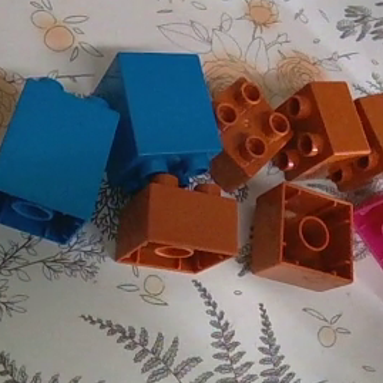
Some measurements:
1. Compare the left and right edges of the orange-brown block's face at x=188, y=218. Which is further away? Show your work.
Normal (right, down, forward): x=0.41, y=-0.32, z=-0.85
Result: right
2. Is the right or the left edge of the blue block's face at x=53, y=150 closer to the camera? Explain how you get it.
Normal (right, down, forward): x=0.42, y=-0.31, z=-0.85
Result: left
